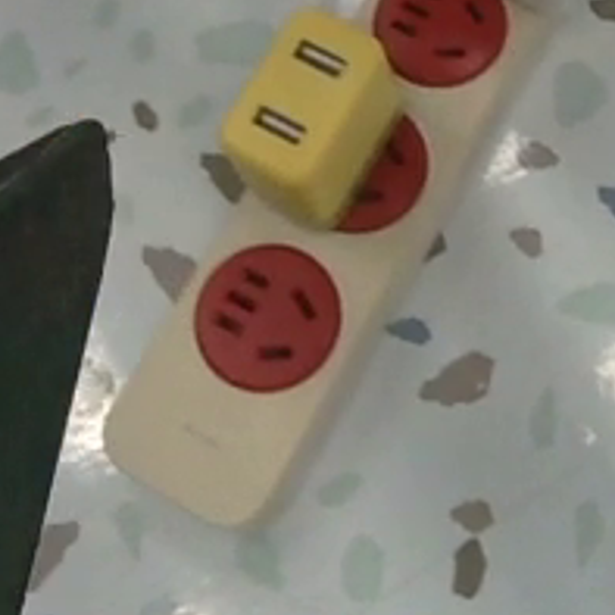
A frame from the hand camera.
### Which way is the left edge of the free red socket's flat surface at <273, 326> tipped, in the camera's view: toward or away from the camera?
away from the camera

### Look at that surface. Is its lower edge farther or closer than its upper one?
closer

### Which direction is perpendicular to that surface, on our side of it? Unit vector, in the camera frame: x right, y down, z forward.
x=-0.13, y=-0.16, z=-0.98

